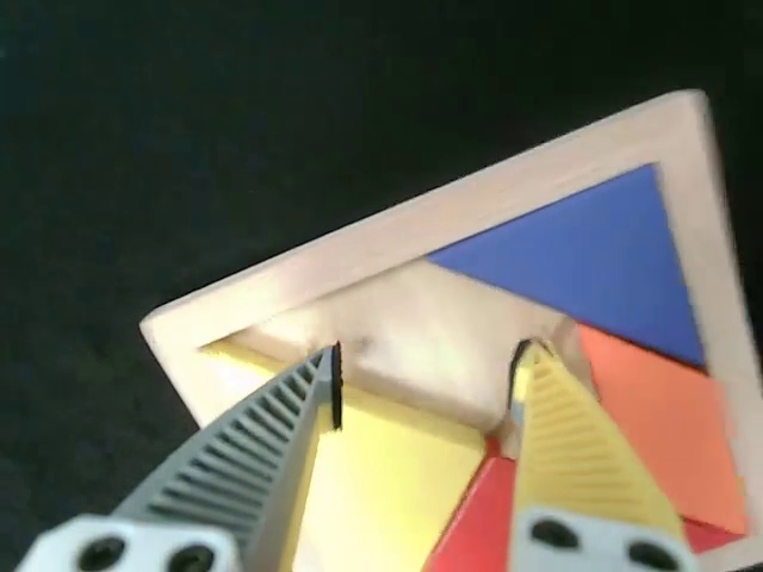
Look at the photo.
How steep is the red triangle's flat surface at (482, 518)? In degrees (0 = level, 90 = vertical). 2°
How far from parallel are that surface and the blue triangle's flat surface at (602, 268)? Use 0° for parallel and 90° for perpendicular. 2°
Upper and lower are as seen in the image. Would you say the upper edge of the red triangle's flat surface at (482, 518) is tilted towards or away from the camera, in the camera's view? towards the camera
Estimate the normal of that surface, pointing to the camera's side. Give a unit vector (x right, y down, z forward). (0.00, 0.37, -0.93)
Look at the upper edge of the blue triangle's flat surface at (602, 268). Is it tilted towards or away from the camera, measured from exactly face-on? towards the camera
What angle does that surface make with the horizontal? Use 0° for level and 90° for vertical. 2°
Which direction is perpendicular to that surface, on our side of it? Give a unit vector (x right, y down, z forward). (0.01, 0.34, -0.94)
